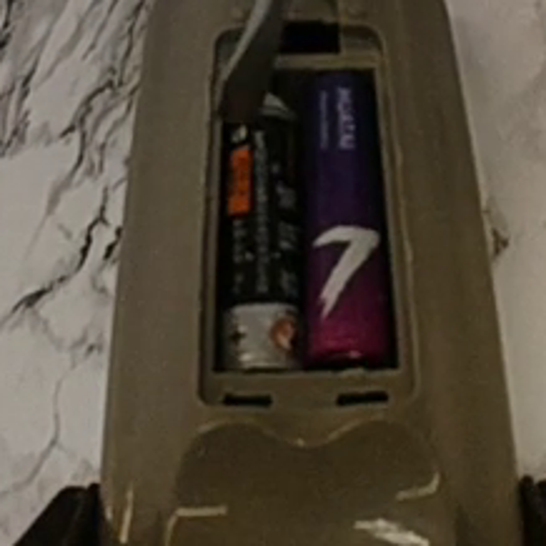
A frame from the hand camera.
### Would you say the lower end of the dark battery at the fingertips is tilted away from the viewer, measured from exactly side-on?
no

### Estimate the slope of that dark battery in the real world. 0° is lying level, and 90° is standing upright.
3°

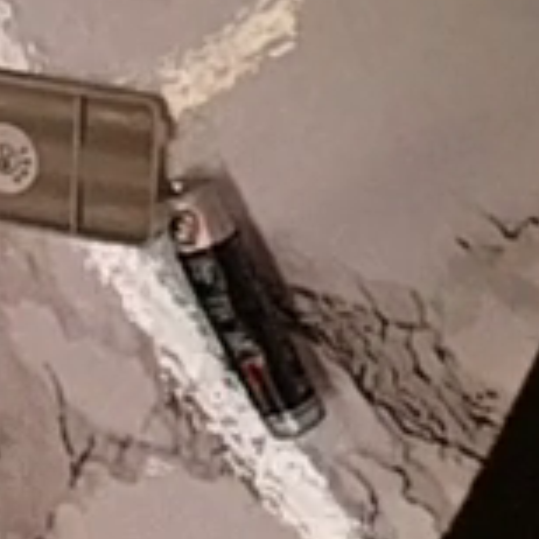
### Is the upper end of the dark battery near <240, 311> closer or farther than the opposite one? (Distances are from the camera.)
closer

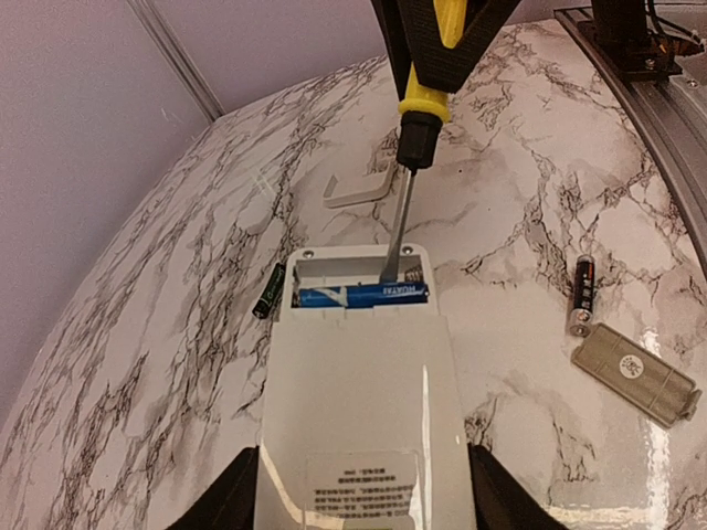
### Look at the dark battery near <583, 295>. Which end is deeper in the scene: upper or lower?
upper

